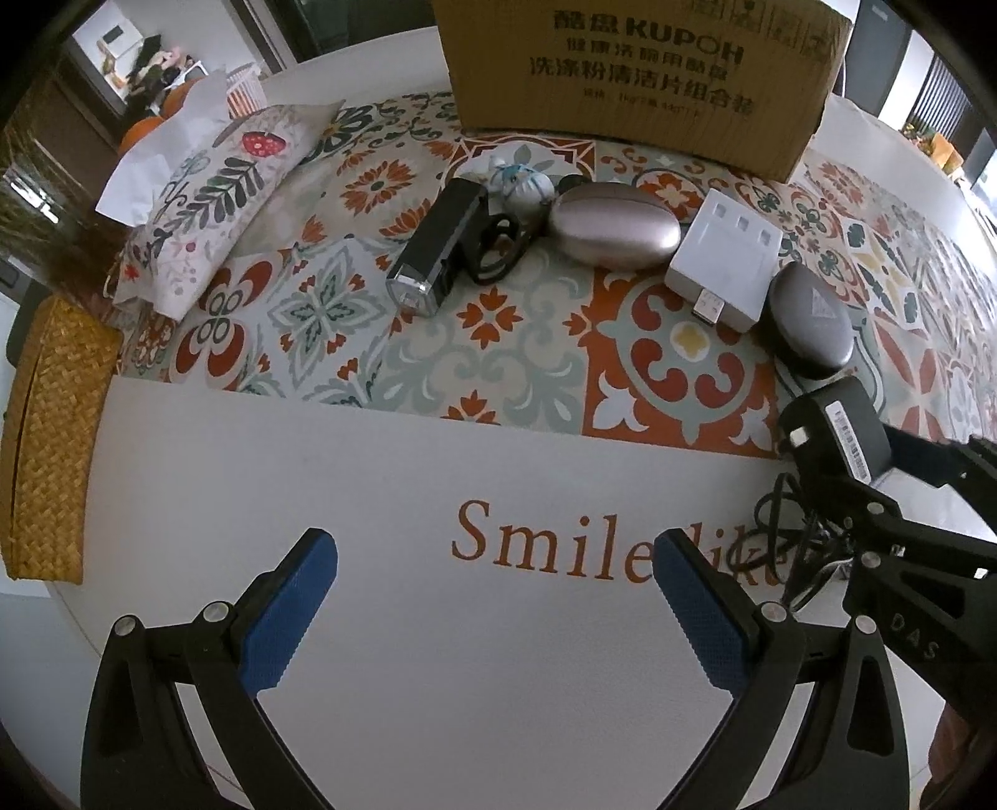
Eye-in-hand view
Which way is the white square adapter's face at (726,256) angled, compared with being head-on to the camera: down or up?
up
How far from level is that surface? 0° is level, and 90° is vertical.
1°
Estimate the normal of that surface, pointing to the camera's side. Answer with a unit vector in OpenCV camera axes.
[-0.11, -0.29, -0.95]
